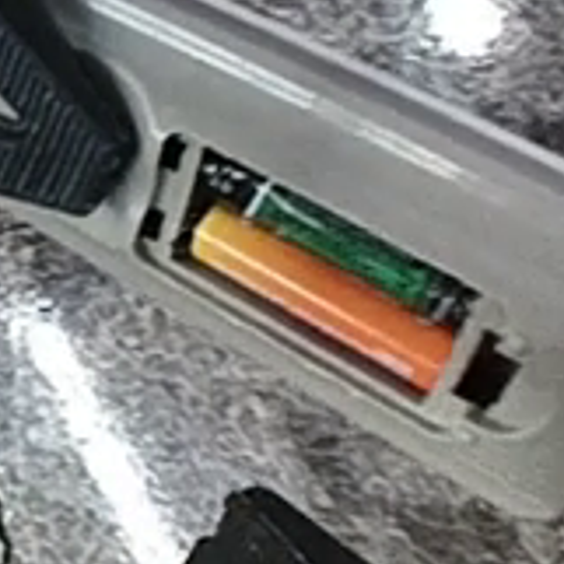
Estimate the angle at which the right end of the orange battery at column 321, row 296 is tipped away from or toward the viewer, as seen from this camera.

13° toward

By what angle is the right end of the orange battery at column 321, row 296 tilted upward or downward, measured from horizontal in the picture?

31° down

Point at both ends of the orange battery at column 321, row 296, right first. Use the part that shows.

column 444, row 370 and column 199, row 223

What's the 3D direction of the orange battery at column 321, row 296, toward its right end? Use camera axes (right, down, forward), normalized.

[0.83, 0.50, -0.25]

